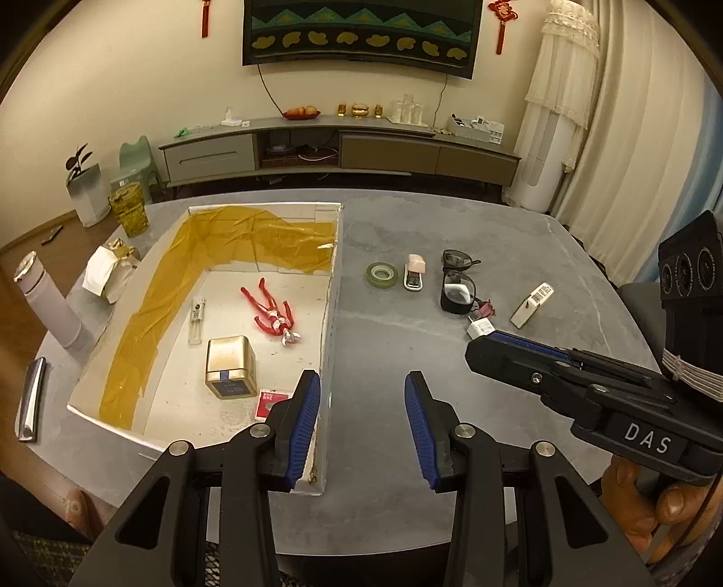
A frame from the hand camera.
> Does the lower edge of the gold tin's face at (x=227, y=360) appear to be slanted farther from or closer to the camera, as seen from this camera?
Closer to the camera.
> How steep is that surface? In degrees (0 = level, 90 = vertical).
1 deg.
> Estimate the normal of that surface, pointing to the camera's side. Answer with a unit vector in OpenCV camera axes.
(0.08, -0.72, -0.69)
